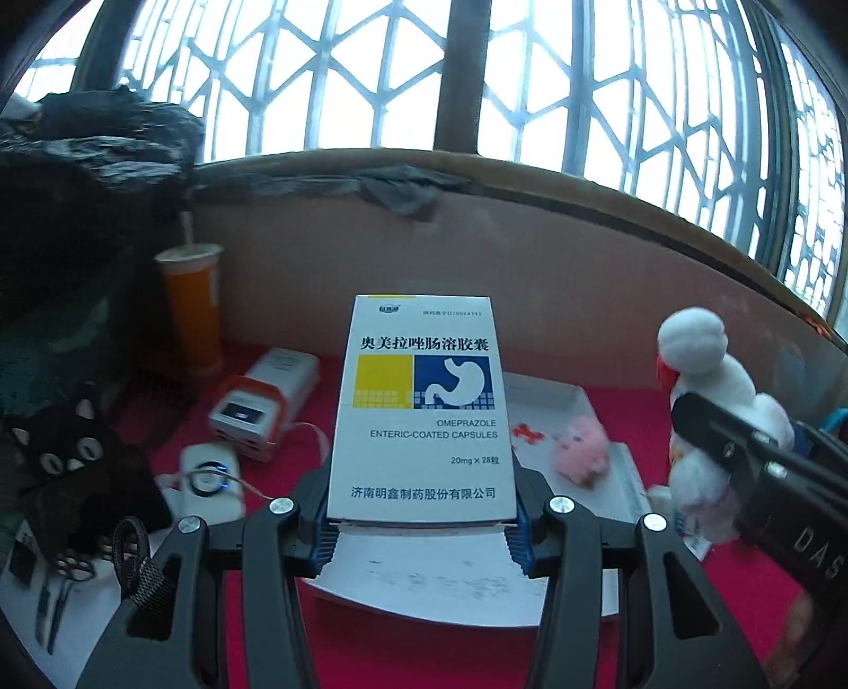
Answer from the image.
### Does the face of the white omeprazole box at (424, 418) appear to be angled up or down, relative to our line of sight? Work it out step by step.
Normal (right, down, forward): (0.03, -0.59, -0.81)
Result: up

